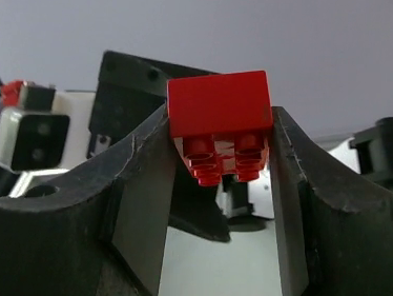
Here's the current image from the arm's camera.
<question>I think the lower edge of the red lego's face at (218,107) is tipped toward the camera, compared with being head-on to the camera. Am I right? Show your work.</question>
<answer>Normal (right, down, forward): x=-0.12, y=-0.23, z=-0.97
Result: yes</answer>
